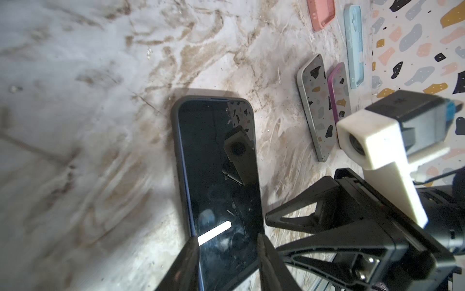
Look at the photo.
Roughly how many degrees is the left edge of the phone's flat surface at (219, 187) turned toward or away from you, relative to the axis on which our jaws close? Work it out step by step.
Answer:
Normal (right, down, forward): [0.64, -0.01, -0.77]
Line between the fingertips: [1.00, 0.00, 0.03]
Result: Toward me by 38°.
